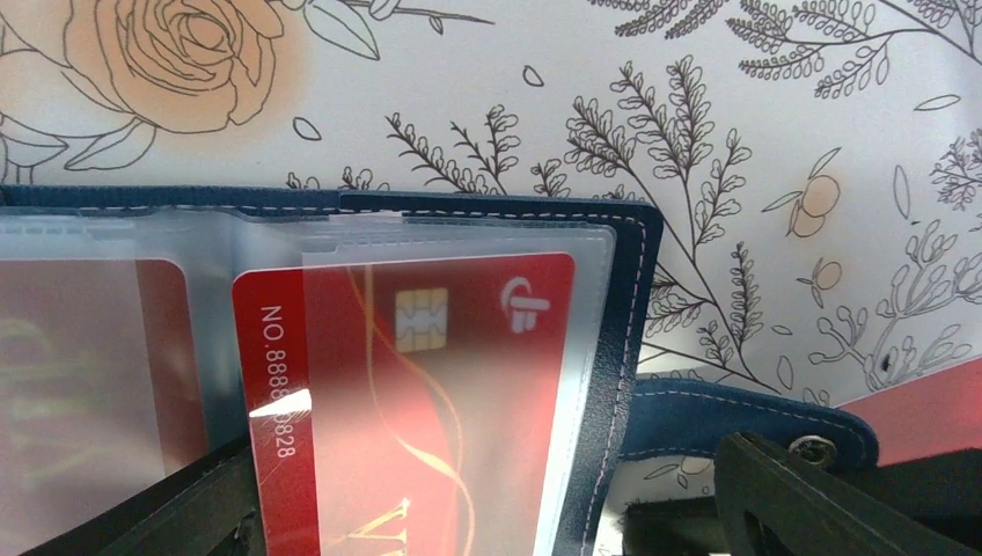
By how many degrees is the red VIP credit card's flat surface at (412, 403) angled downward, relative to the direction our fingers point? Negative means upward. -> 0
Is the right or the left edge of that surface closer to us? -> left
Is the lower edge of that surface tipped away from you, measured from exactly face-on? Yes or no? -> yes
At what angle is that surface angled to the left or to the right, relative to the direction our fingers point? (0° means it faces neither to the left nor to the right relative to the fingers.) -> right by 22°
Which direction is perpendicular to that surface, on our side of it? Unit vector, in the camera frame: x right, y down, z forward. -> [0.36, 0.39, -0.85]
